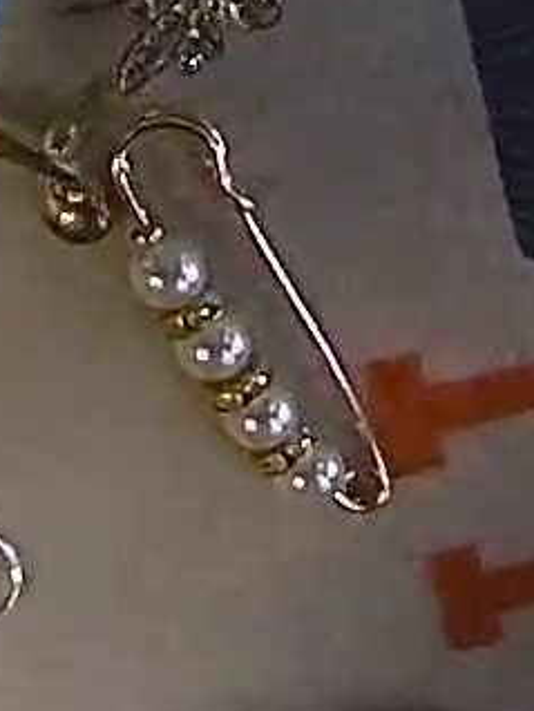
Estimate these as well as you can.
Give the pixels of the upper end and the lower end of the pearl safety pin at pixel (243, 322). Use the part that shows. (133, 120) and (359, 518)
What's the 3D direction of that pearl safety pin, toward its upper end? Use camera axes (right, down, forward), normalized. x=-0.43, y=-0.81, z=-0.39
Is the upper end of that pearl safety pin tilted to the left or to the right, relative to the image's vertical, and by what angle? left by 30 degrees
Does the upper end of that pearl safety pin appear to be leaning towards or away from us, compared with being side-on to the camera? towards
